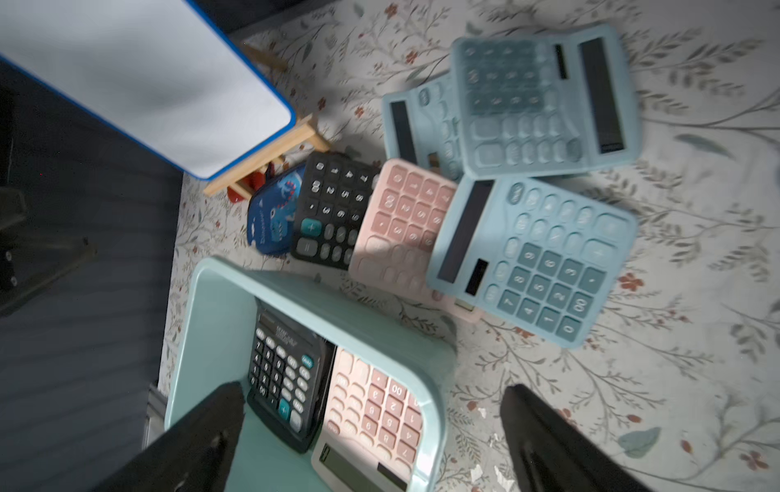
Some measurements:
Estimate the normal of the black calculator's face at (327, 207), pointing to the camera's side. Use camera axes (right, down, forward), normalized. (0.22, 0.13, -0.97)
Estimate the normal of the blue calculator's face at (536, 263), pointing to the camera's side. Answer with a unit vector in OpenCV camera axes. (-0.18, 0.06, -0.98)
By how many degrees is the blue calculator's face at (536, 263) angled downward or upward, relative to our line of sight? 7° down
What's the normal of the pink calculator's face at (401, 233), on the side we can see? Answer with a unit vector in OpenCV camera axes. (0.16, 0.18, -0.97)
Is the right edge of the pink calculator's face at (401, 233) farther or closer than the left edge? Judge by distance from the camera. farther
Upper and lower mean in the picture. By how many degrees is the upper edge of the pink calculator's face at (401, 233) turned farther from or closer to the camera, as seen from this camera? 8° closer
